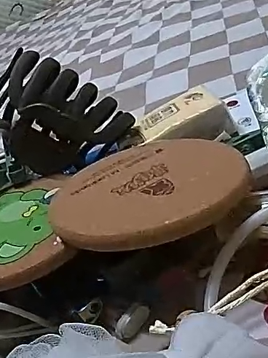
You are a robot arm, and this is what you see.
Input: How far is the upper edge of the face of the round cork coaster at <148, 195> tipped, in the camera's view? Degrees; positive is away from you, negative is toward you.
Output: 62
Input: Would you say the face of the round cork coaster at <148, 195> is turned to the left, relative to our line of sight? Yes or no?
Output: yes
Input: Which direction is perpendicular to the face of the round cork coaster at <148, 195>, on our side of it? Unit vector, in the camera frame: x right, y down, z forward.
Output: [-0.27, -0.87, -0.42]
